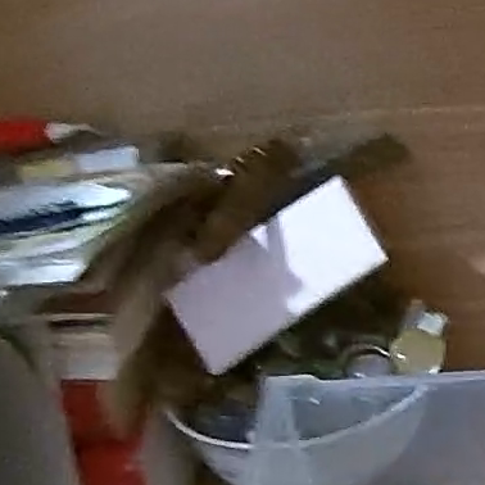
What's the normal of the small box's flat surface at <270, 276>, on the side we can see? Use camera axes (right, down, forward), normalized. x=-0.17, y=0.07, z=-0.98
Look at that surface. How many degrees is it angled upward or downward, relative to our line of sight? down by 6 degrees
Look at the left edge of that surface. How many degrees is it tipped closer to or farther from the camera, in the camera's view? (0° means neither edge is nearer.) farther by 8 degrees
